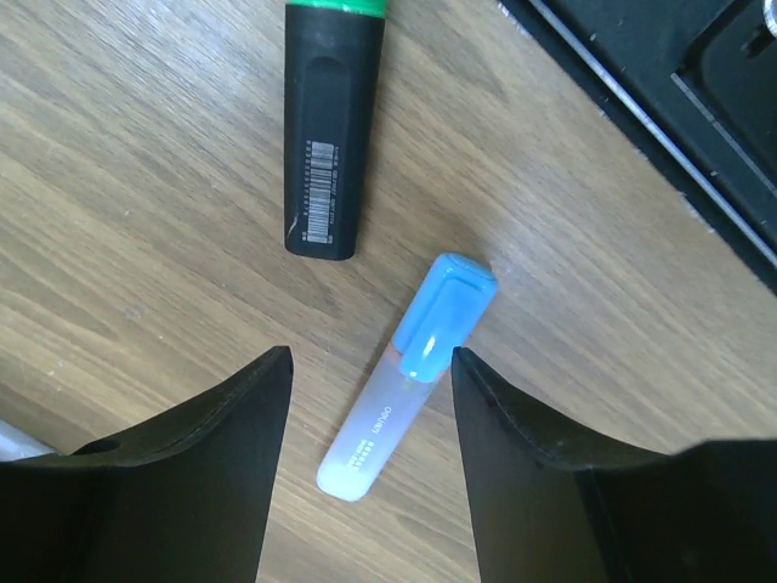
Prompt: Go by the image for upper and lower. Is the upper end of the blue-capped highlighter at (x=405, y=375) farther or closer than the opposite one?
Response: closer

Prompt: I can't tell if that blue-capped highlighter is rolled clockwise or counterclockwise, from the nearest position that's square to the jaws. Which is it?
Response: clockwise

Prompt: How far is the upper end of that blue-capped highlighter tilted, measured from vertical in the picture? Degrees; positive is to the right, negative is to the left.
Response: 31

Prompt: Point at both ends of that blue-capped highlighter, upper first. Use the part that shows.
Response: (x=474, y=261) and (x=332, y=496)

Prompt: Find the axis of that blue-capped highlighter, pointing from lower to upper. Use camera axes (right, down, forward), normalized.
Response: [0.41, -0.80, -0.44]

